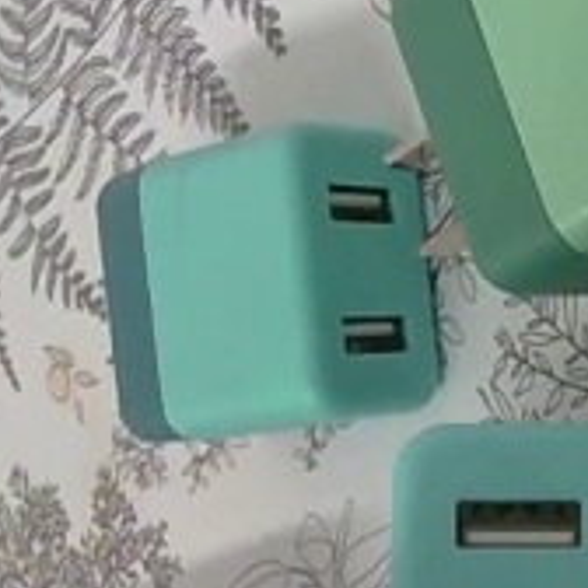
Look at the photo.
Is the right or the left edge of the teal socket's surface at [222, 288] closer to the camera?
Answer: Right
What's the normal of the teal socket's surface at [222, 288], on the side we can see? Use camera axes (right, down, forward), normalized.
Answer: x=-0.73, y=0.00, z=-0.69
